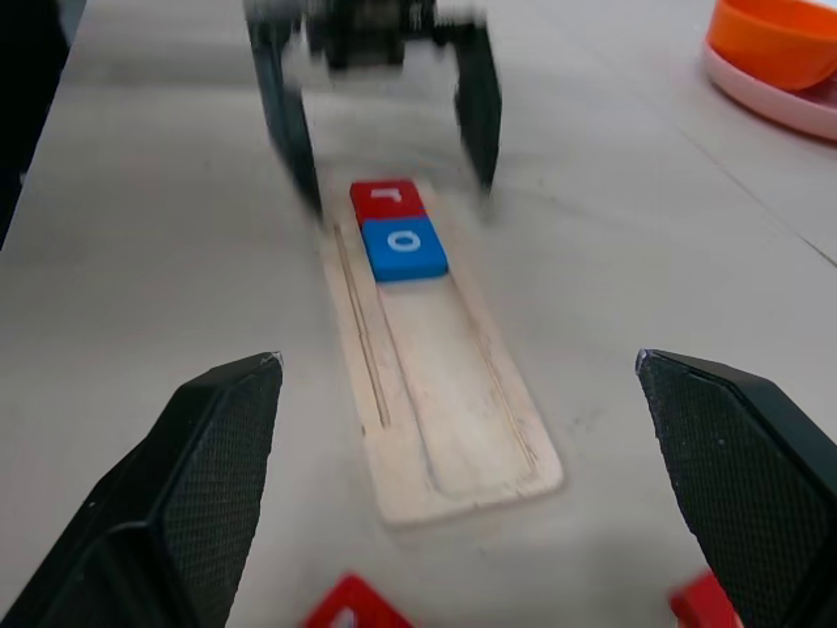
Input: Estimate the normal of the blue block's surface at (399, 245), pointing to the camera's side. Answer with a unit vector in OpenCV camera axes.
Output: x=0.11, y=-0.65, z=-0.75
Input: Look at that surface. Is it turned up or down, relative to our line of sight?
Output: up
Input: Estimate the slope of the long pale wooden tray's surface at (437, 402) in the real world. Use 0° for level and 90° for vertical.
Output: 1°
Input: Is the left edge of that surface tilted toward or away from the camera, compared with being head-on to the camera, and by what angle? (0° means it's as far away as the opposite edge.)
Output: 11° toward the camera
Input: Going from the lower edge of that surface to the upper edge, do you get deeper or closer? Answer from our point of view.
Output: deeper
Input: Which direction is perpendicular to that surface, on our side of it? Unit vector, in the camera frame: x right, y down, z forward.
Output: x=0.13, y=-0.67, z=-0.73
